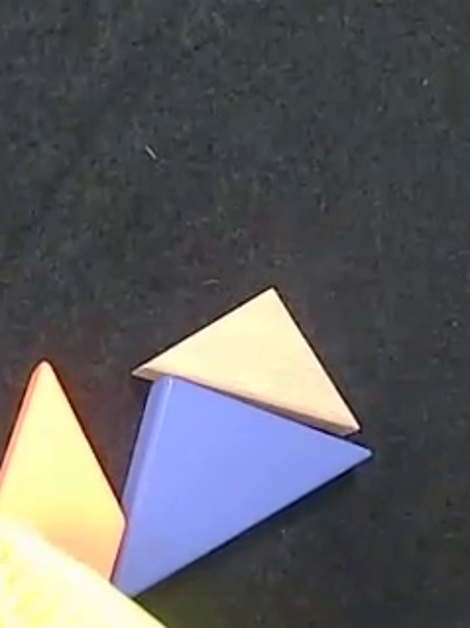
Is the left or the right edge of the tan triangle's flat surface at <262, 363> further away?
right
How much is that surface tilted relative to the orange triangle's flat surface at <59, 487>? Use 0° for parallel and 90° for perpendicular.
2°
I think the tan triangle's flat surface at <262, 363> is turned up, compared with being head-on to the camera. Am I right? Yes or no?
yes
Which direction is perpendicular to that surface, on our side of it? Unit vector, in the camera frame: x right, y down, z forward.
[0.42, -0.25, -0.87]
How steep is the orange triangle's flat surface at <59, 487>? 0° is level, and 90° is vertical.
3°
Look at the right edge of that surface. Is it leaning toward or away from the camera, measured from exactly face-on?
away
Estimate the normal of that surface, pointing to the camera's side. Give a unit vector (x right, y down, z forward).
[0.41, -0.28, -0.87]
